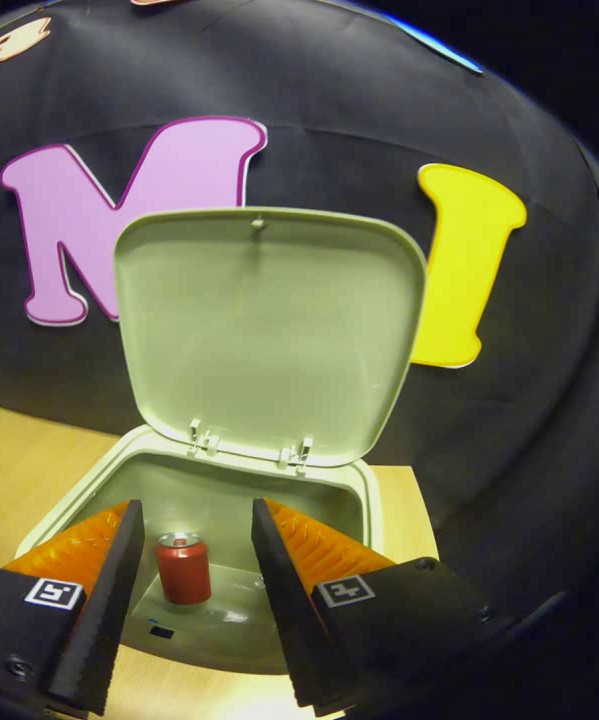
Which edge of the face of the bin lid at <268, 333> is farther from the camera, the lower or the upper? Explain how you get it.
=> Normal (right, down, forward): [-0.06, 0.46, -0.89]
Result: The lower edge
